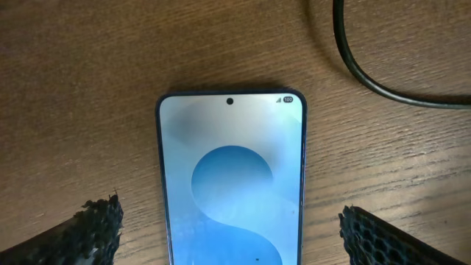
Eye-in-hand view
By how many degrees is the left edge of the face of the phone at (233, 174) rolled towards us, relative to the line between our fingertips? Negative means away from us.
-2
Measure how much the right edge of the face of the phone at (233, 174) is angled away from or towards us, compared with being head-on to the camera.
3° towards
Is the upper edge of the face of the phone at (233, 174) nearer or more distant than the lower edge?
nearer
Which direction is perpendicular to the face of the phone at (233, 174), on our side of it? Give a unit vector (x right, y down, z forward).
(-0.04, 0.20, -0.98)
